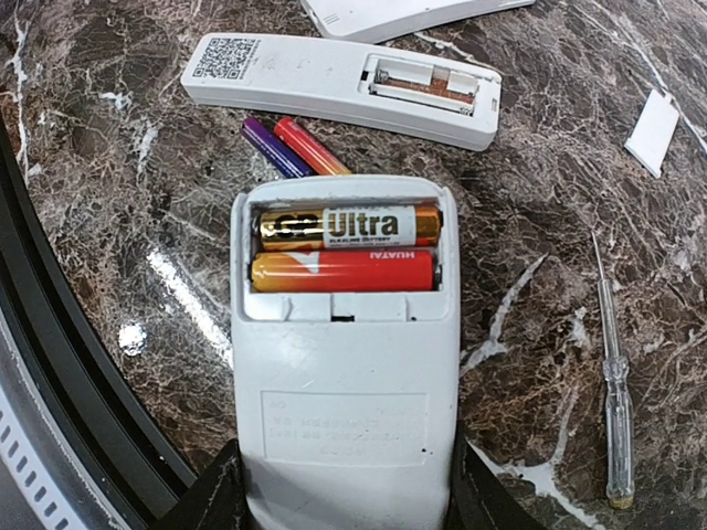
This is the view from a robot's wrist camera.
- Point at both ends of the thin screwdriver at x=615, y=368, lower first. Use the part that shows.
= x=618, y=509 and x=591, y=231
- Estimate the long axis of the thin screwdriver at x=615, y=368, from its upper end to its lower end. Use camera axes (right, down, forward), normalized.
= x=0.11, y=0.97, z=-0.22
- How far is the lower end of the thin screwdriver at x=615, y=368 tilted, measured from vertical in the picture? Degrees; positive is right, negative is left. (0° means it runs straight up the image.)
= 5
